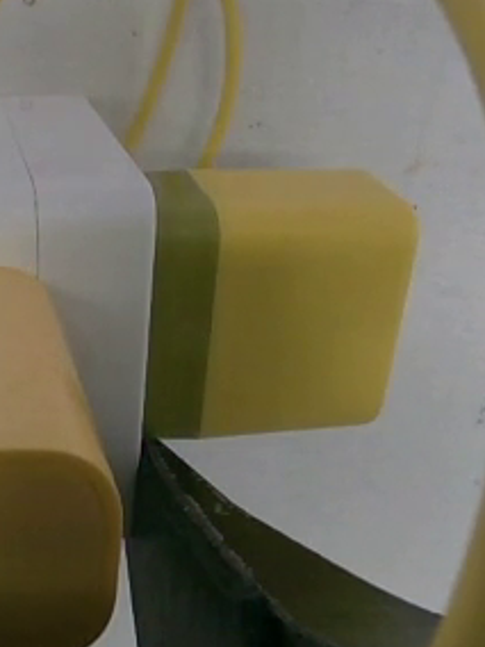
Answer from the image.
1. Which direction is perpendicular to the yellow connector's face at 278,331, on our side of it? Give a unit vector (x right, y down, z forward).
(0.35, 0.39, -0.85)
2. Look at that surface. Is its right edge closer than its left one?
No
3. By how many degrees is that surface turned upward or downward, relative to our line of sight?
Down by 25 degrees
